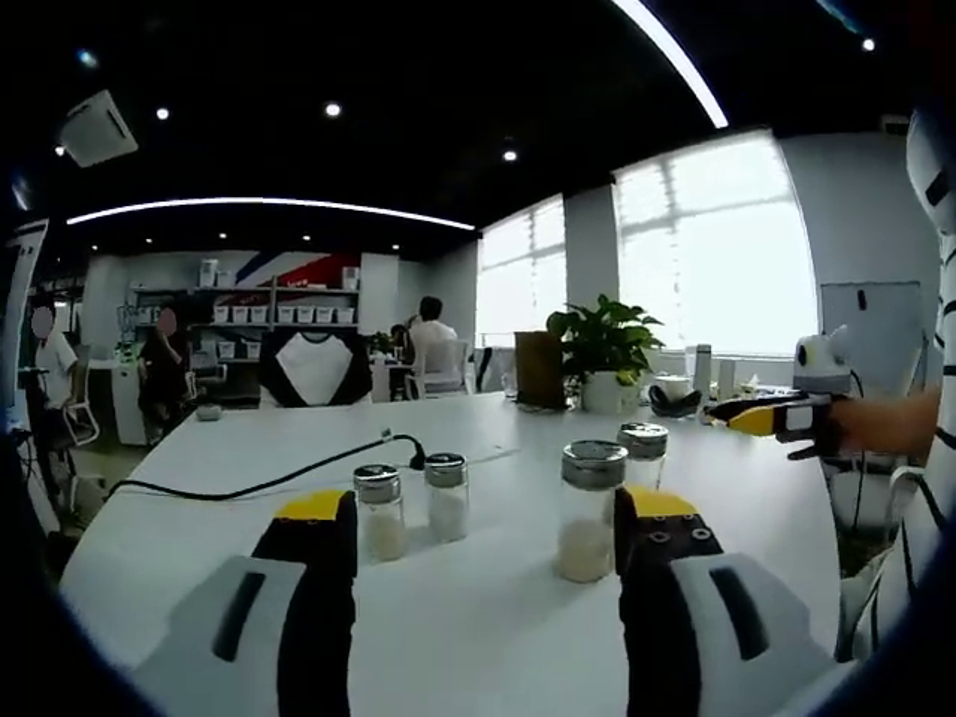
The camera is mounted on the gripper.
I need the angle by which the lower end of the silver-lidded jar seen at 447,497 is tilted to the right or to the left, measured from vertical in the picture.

To the right by 3 degrees

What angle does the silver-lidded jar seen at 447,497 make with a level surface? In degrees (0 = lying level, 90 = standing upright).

86 degrees

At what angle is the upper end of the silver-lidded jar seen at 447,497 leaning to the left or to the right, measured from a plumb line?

To the left by 1 degree

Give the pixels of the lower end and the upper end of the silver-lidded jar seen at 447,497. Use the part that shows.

450,541 and 445,453

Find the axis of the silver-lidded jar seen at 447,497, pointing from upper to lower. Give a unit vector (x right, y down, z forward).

[0.01, 1.00, -0.02]

